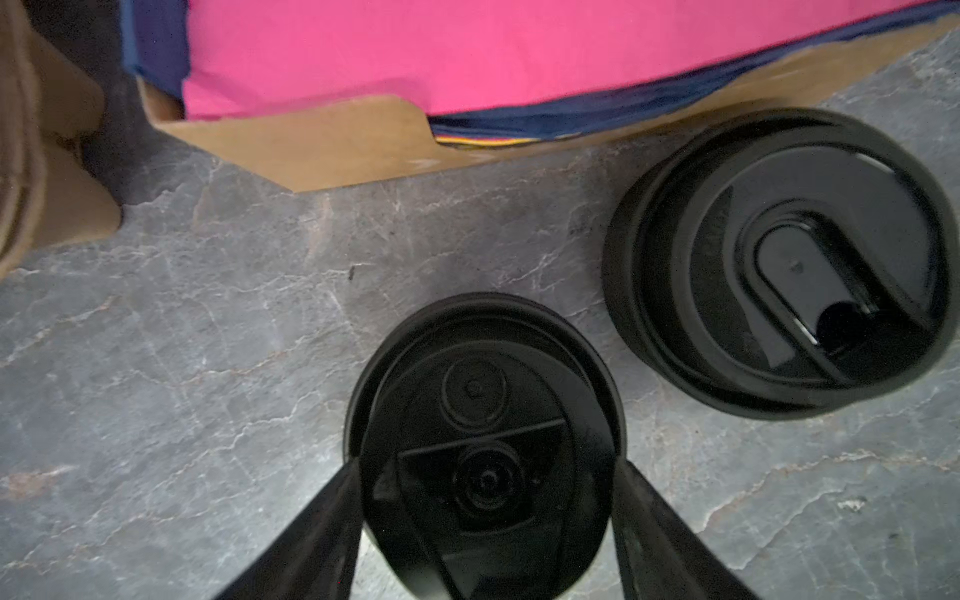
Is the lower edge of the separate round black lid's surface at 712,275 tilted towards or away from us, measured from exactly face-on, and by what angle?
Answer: Away from us by 1°.
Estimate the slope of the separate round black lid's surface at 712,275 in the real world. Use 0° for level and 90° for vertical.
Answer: 6°.
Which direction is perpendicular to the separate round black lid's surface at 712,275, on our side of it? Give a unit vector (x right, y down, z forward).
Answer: x=-0.14, y=0.08, z=-0.99
